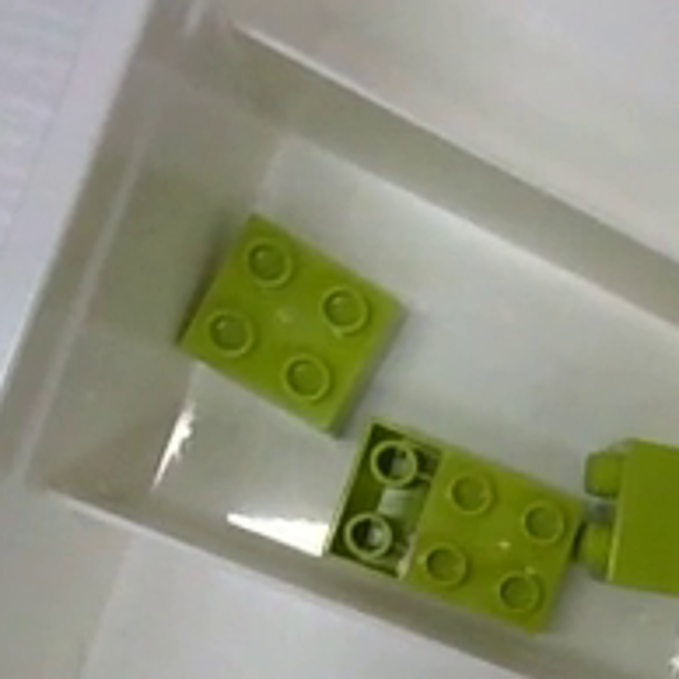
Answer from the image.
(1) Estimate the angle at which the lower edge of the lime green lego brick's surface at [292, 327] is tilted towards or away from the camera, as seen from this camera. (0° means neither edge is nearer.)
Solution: 7 deg towards the camera
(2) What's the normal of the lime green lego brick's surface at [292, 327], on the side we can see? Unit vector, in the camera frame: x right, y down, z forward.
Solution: x=-0.06, y=-0.12, z=-0.99
